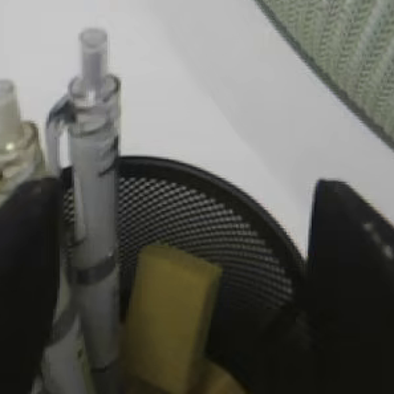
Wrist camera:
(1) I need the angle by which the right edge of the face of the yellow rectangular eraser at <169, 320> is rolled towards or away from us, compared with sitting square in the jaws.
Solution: towards us by 20 degrees
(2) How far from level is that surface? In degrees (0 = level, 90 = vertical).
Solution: 57 degrees
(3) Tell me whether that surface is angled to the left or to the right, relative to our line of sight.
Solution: to the left
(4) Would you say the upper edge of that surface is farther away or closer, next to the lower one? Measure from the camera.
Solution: closer
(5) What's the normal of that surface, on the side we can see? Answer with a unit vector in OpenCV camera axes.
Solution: (-0.31, 0.43, -0.85)
